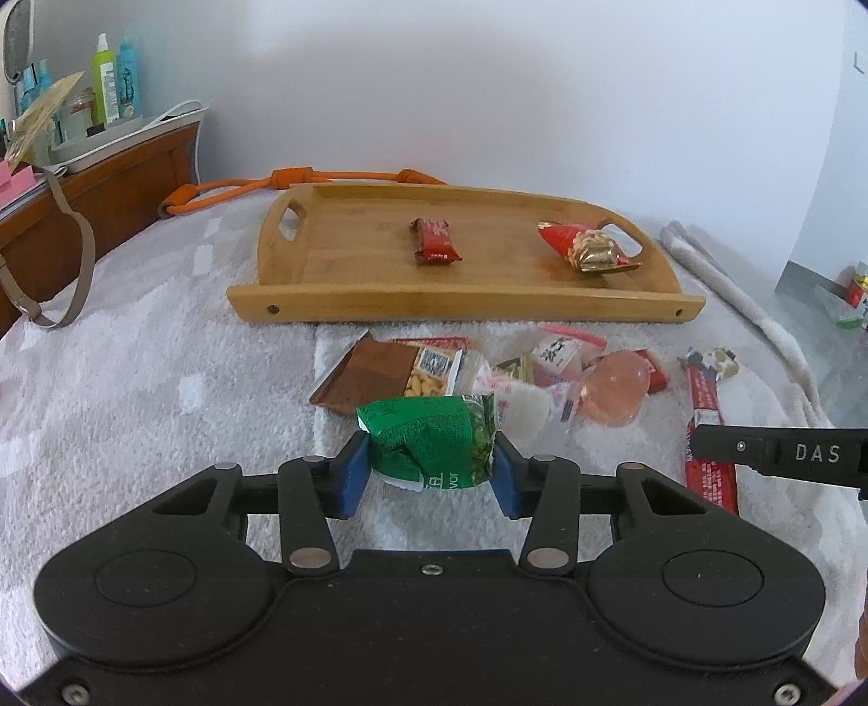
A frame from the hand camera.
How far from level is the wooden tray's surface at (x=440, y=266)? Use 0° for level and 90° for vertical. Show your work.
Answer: Normal (right, down, forward): x=0.09, y=-0.78, z=-0.62
Up: x=0.04, y=-0.73, z=-0.68
Result: 5 degrees
